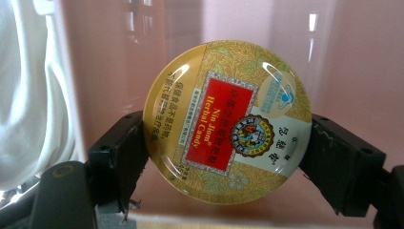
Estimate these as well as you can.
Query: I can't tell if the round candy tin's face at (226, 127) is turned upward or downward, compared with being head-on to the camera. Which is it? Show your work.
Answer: Normal (right, down, forward): [-0.04, 0.20, -0.98]
Result: down
